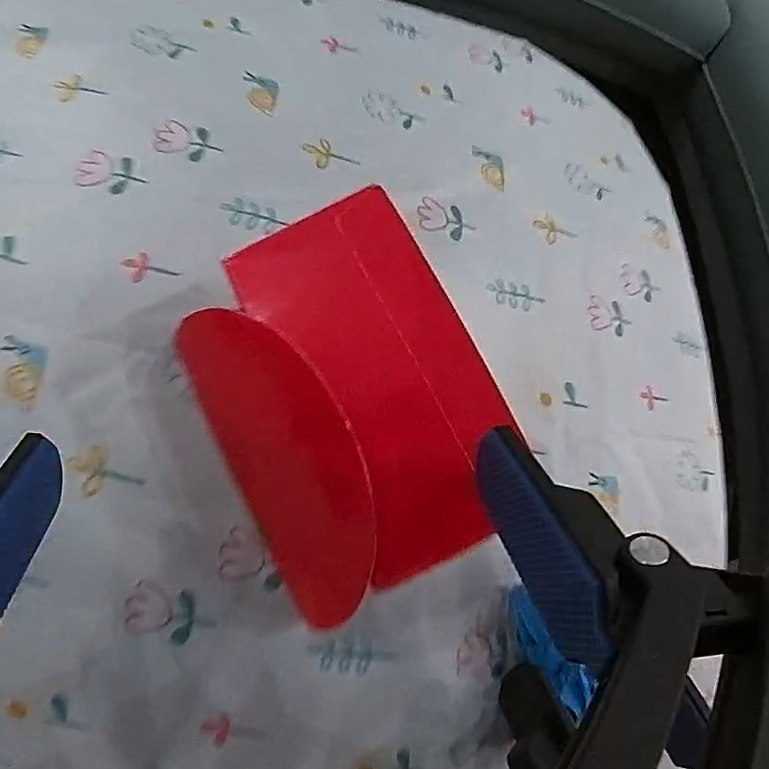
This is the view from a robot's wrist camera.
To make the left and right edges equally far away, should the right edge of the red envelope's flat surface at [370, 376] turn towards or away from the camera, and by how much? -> 0°
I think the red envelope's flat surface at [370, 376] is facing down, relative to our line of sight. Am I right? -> nope
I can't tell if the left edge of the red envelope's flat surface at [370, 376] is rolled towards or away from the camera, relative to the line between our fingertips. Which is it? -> away from the camera
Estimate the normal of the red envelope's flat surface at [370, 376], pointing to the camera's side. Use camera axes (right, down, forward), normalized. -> [0.02, -0.15, -0.99]
